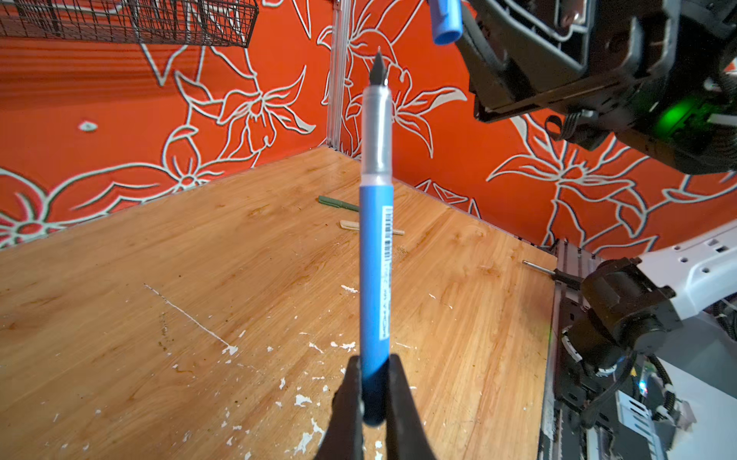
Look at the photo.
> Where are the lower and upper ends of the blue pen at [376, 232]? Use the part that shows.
[374, 425] and [378, 50]
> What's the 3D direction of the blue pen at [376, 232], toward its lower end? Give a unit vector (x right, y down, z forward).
[-0.01, 0.99, 0.12]
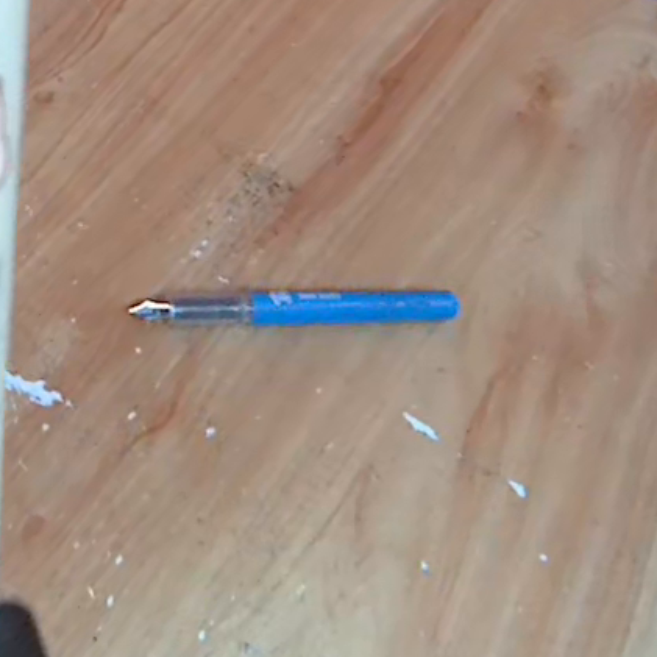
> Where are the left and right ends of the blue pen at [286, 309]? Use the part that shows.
[128, 311] and [459, 306]
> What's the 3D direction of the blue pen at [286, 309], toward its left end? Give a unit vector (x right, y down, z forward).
[-0.94, 0.05, -0.34]
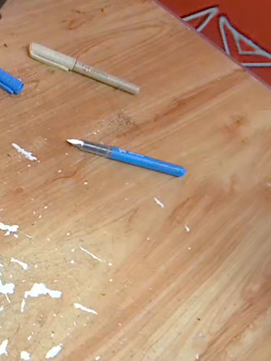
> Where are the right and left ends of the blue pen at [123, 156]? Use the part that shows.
[185, 173] and [67, 140]
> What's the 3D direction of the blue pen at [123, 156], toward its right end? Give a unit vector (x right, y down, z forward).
[0.90, 0.27, 0.34]
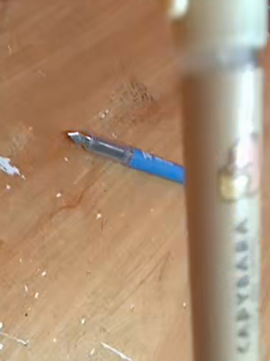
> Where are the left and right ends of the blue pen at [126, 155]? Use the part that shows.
[67, 134] and [186, 177]
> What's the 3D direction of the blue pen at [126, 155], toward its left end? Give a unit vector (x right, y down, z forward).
[-0.80, -0.24, -0.55]
